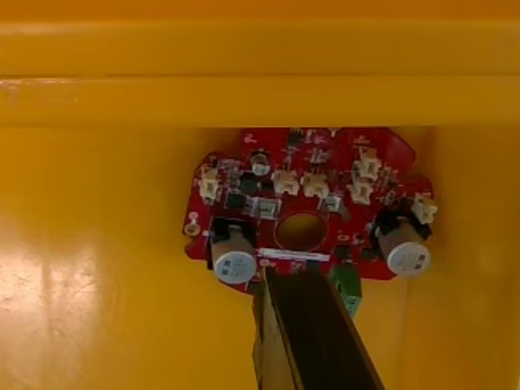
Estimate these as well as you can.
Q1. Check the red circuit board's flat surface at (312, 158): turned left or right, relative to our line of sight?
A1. right

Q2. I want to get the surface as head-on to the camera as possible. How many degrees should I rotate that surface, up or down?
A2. turn it up by 37°

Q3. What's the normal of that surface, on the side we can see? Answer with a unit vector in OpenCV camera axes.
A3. x=0.15, y=0.64, z=-0.76

